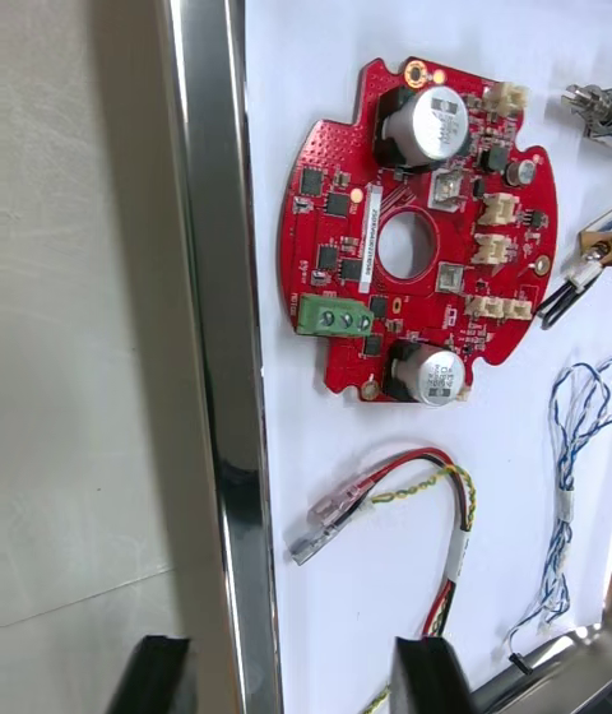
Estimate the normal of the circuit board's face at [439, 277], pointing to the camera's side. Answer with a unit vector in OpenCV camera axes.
[0.34, 0.26, -0.90]
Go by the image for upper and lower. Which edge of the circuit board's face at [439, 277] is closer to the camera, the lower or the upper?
upper
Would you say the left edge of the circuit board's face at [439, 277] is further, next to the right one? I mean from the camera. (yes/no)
no
